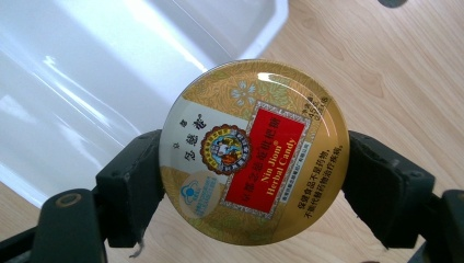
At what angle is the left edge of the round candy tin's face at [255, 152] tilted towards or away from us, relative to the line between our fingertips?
1° towards us
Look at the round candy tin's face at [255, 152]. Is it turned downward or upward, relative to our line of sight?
downward
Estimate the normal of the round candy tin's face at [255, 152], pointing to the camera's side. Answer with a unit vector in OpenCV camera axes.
(0.02, 0.18, -0.98)
